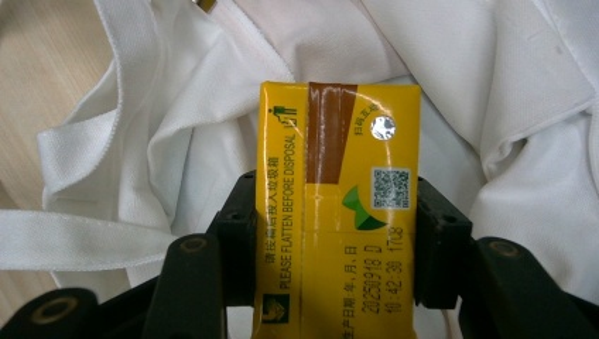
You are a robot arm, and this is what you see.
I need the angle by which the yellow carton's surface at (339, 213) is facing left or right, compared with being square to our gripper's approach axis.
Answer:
left by 2°
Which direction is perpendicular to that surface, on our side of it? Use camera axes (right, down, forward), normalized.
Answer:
[-0.03, 0.02, -1.00]
